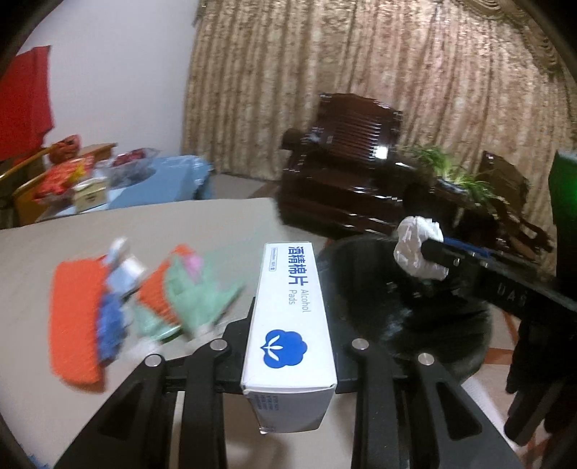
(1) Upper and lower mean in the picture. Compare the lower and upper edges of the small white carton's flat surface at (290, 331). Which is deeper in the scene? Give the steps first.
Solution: Normal (right, down, forward): (0.00, -0.90, -0.44)
Result: the upper edge
